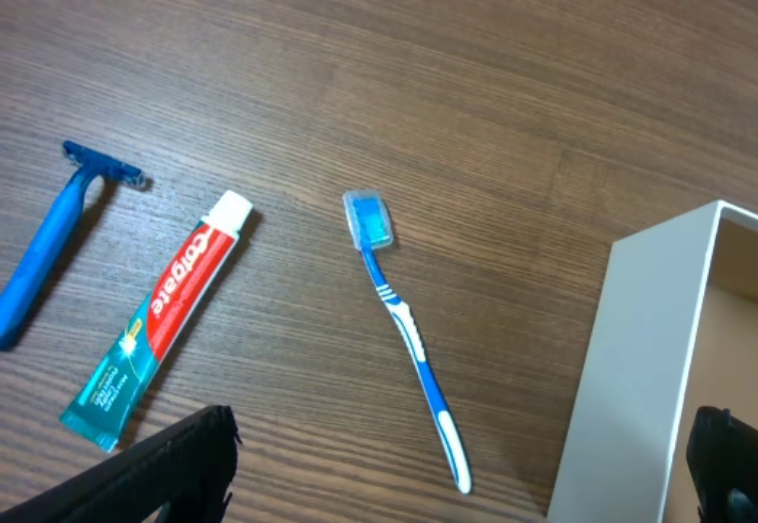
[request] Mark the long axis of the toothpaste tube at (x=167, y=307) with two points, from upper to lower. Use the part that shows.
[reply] (x=238, y=194) and (x=82, y=443)
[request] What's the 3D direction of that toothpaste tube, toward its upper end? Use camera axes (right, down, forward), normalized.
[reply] (0.47, -0.87, 0.11)
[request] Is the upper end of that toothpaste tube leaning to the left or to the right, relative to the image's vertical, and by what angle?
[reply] Right by 32 degrees
